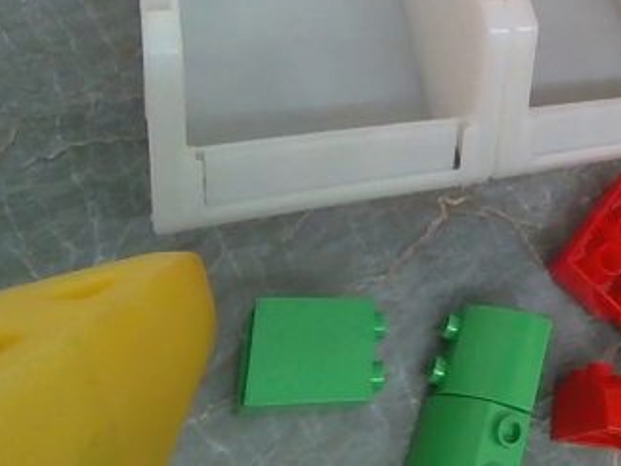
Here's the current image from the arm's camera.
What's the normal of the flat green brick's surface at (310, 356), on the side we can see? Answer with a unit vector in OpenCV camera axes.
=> x=0.12, y=-0.25, z=-0.96
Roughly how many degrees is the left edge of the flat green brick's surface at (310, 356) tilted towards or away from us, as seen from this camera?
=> towards by 7 deg
